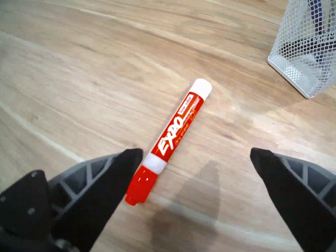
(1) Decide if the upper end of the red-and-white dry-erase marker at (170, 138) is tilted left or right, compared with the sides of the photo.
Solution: right
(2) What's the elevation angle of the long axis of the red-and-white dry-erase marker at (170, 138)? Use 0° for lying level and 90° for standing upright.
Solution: 5 deg
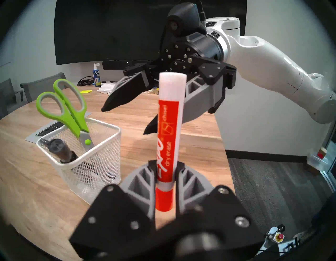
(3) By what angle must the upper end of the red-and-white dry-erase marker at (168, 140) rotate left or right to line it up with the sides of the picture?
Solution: turn it left by 4 deg
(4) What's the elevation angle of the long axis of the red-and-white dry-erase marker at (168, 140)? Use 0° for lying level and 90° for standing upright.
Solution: 81 deg
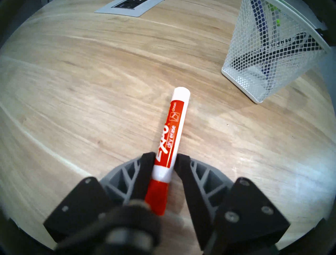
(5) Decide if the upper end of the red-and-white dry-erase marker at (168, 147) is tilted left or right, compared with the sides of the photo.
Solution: right
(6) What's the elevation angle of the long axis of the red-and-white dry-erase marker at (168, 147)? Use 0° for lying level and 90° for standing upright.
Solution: 7 deg
